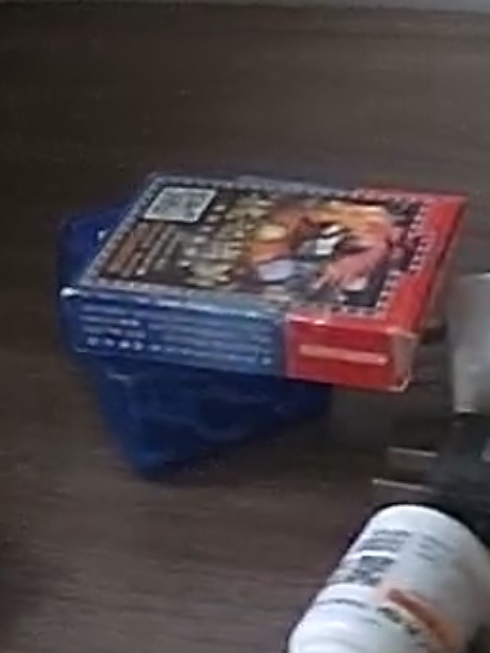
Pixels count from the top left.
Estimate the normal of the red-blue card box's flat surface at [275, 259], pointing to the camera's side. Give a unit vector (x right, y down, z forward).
(-0.12, -0.79, -0.60)
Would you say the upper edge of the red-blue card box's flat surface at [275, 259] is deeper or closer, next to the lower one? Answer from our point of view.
deeper
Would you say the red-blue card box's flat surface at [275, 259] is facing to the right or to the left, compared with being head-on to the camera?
left
